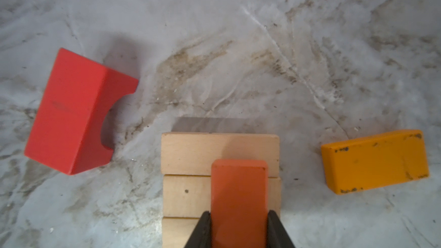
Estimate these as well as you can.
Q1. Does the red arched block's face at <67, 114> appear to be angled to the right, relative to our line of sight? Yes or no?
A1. No.

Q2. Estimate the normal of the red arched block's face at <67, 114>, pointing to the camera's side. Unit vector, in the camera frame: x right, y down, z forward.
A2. x=-0.14, y=0.02, z=-0.99

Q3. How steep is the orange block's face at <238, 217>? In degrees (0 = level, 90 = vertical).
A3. 5°.

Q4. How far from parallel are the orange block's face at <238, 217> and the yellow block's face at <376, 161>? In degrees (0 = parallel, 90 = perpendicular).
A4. 5°.

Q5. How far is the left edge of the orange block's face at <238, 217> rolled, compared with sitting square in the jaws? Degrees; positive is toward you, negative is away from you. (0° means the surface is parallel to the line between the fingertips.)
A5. -3

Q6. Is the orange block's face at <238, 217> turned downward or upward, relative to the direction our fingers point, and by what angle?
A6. 30° up.

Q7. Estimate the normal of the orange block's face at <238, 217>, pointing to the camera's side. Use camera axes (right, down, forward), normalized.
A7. x=-0.14, y=-0.05, z=-0.99

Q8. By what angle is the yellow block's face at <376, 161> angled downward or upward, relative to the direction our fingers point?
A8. 26° up.

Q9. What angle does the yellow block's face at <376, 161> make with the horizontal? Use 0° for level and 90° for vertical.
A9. 0°.

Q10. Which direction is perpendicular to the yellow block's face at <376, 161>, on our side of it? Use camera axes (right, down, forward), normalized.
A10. x=-0.13, y=0.03, z=-0.99

